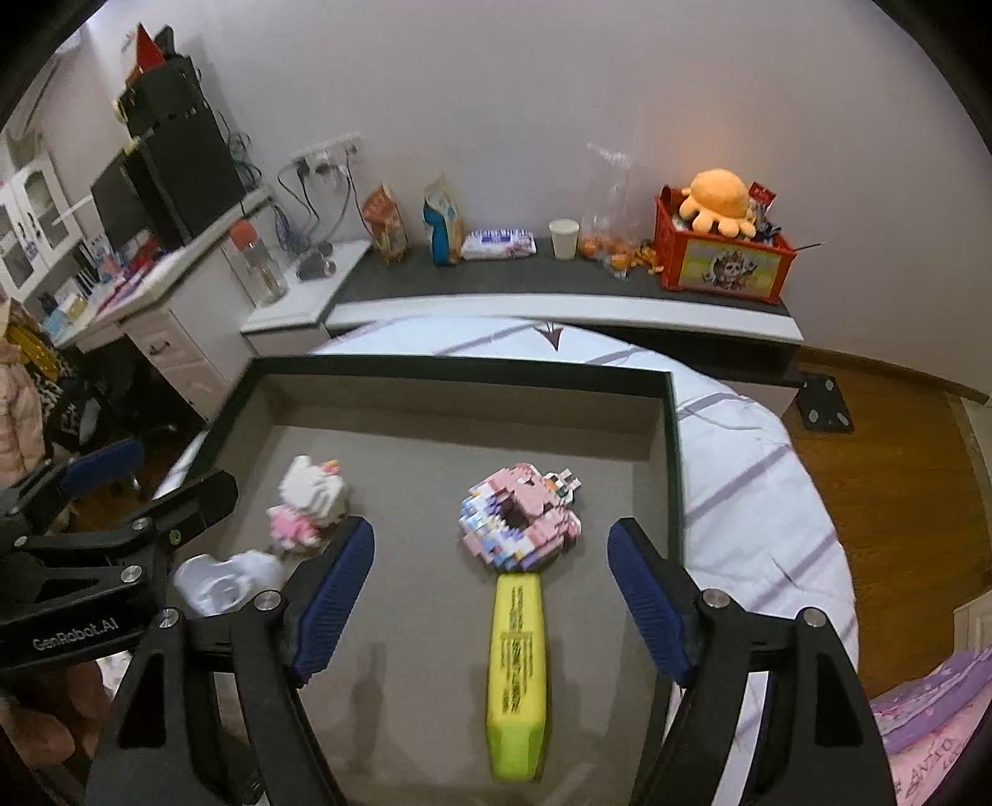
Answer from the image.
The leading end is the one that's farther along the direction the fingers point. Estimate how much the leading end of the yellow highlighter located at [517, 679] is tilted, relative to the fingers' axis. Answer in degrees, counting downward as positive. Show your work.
Ends: upper [516, 573]; lower [516, 781]
Axis, lower to upper (right, down, forward): [0.00, -0.75, 0.66]
Fingers: [-0.02, -0.20, 0.98]
Result: -37

